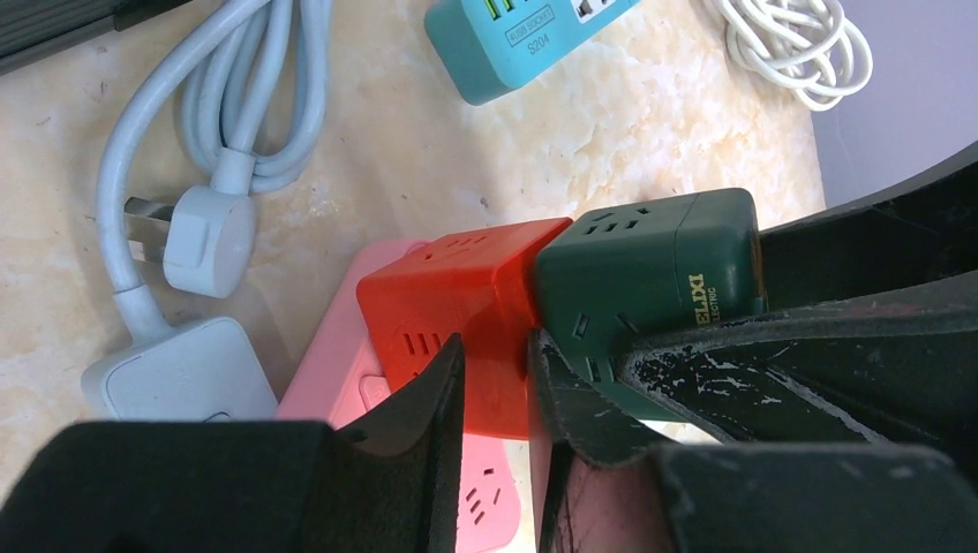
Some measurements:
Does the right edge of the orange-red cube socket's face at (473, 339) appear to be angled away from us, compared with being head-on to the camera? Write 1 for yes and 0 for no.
0
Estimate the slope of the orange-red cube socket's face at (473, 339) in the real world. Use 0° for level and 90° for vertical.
66 degrees
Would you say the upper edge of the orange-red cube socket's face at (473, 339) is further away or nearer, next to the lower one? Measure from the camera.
Nearer
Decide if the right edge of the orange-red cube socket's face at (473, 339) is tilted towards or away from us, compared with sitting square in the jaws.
Towards
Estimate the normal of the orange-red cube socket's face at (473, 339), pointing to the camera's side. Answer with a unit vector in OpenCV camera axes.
x=-0.49, y=0.29, z=-0.82
